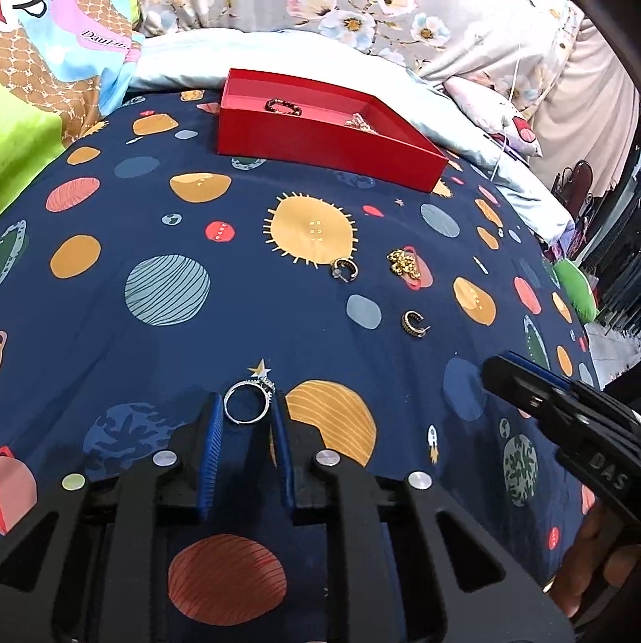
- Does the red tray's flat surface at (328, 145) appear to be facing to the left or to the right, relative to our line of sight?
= Right.
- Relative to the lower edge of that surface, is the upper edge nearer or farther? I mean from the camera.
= Nearer.
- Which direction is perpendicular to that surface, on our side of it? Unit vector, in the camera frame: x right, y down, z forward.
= x=0.13, y=0.86, z=-0.49
